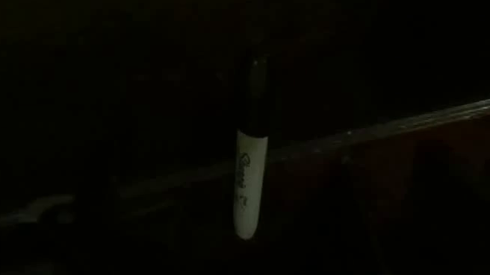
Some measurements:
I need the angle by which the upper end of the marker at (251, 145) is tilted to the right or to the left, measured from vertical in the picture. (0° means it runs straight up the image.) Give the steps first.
Ends: upper (256, 54); lower (246, 239)
Result: 3 deg right

